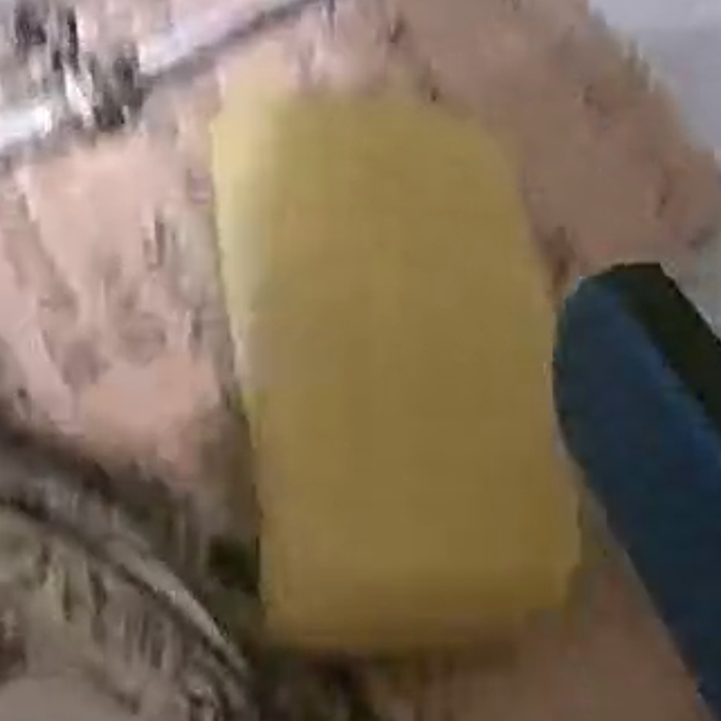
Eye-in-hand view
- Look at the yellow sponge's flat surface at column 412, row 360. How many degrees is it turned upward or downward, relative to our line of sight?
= Up by 28 degrees
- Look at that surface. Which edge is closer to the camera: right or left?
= Left
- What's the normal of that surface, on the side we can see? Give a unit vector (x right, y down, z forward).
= [0.14, -0.46, -0.87]
